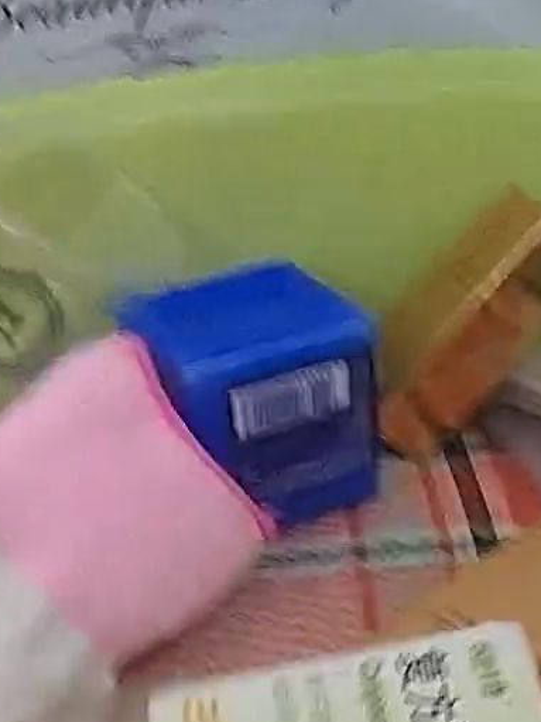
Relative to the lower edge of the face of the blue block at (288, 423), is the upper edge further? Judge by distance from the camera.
no
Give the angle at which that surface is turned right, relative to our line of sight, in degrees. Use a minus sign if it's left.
29
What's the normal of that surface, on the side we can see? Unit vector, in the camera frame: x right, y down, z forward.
[0.42, 0.37, -0.83]
